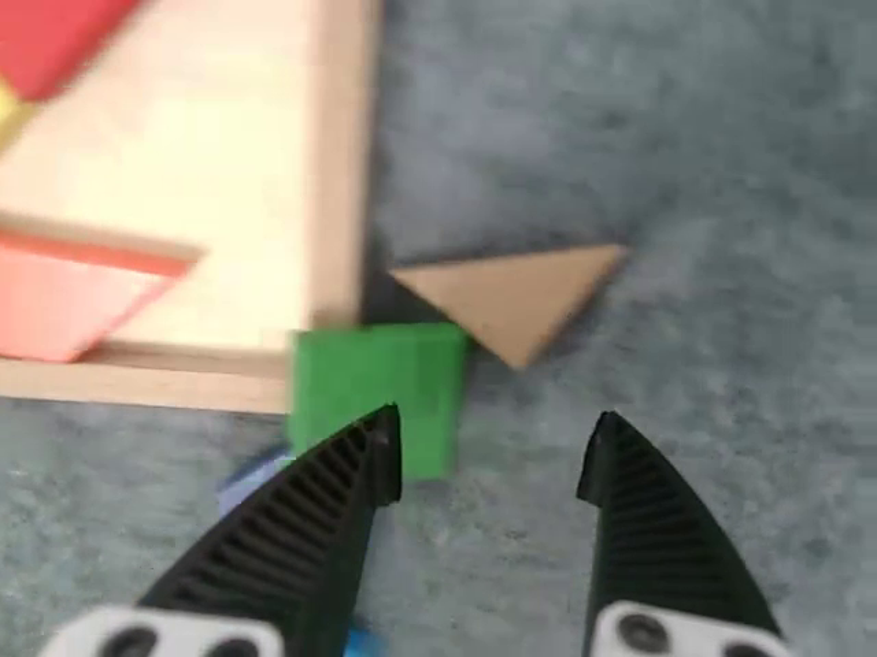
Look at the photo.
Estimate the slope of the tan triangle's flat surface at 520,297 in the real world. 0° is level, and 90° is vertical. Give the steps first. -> Normal (right, down, forward): x=0.00, y=0.37, z=-0.93
Up: x=-0.01, y=0.38, z=-0.92
Result: 1 degree
